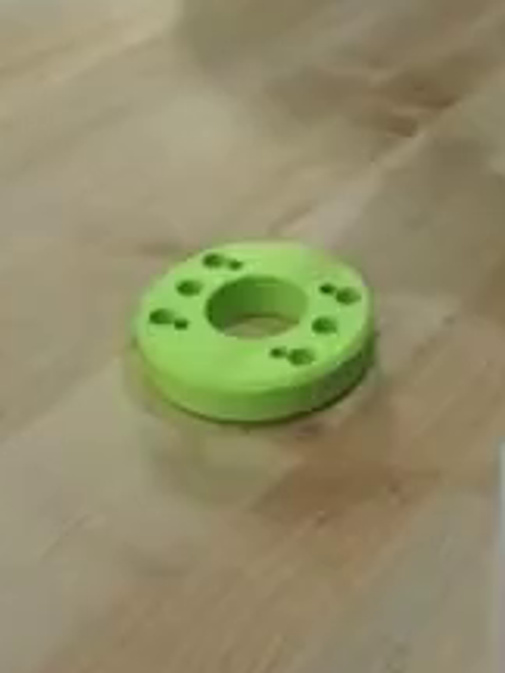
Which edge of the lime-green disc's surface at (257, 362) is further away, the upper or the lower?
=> upper
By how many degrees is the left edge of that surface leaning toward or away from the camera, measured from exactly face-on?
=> away by 7 degrees
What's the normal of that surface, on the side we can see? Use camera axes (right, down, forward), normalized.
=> x=-0.08, y=-0.76, z=-0.65
